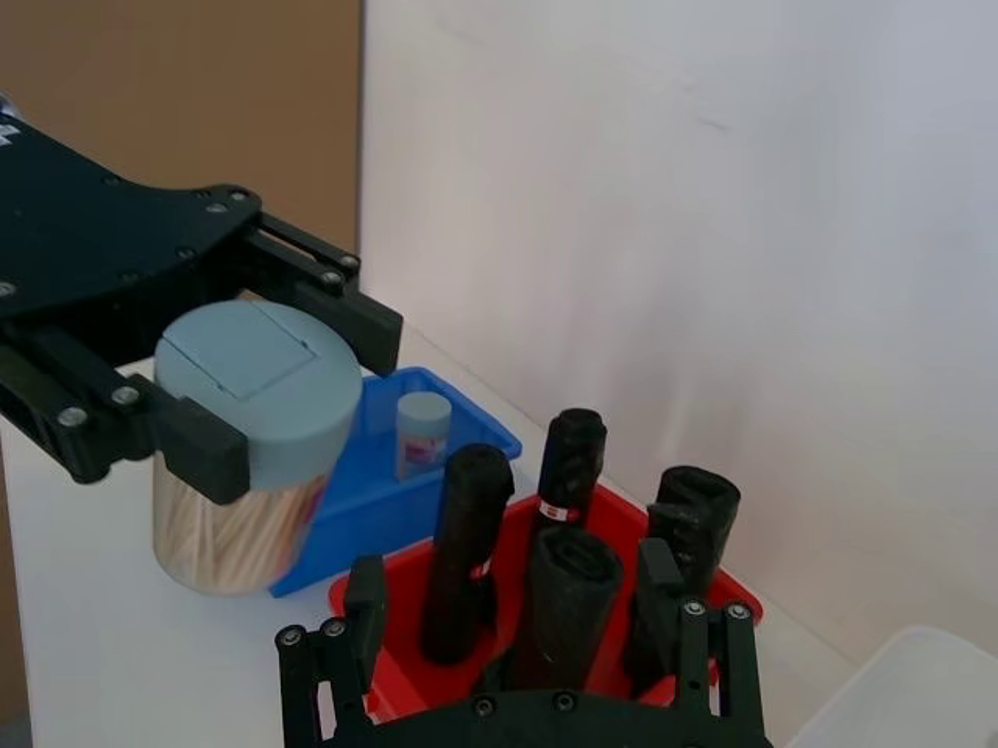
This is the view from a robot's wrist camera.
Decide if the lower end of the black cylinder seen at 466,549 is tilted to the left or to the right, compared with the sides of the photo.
Left

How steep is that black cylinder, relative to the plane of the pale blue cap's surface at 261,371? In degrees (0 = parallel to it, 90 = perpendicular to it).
70 degrees

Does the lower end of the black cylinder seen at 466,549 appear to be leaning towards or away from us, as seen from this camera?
Away

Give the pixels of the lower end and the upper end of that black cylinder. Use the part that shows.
450,665 and 481,444

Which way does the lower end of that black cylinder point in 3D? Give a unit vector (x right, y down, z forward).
(-0.13, 0.88, 0.46)

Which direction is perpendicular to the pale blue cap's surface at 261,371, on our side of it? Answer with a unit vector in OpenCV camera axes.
(0.36, -0.69, -0.63)

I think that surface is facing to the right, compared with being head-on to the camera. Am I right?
Yes

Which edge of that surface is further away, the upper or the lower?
Upper

